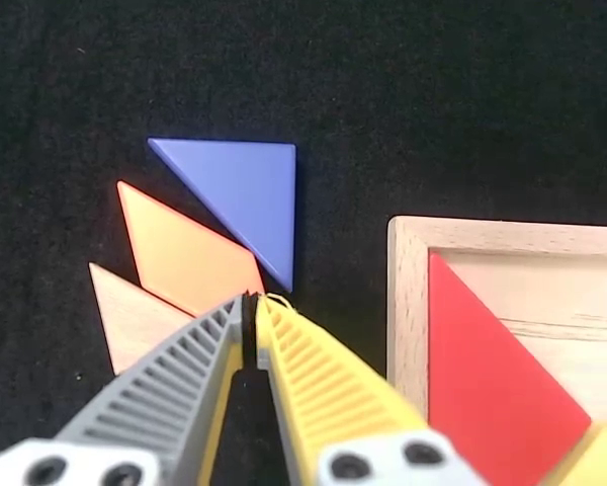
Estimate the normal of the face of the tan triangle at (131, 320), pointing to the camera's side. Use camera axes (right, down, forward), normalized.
(0.02, -0.13, -0.99)
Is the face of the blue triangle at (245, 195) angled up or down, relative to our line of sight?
Up
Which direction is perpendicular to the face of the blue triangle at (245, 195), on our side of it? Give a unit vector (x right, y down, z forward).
(0.08, -0.16, -0.98)
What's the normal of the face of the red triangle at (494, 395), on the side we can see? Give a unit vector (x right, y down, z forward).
(0.10, -0.21, -0.97)
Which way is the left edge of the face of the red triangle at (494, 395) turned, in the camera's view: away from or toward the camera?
Toward
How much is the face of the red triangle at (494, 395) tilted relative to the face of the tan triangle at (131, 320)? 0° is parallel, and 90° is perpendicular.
6 deg
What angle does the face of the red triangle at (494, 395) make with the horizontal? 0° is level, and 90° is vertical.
2 deg
